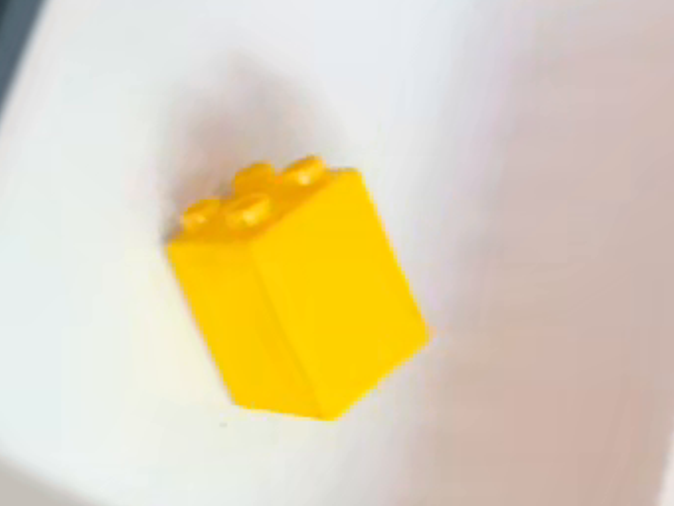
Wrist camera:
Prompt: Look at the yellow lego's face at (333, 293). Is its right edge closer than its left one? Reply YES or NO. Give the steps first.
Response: Normal (right, down, forward): [0.65, -0.02, -0.76]
Result: NO

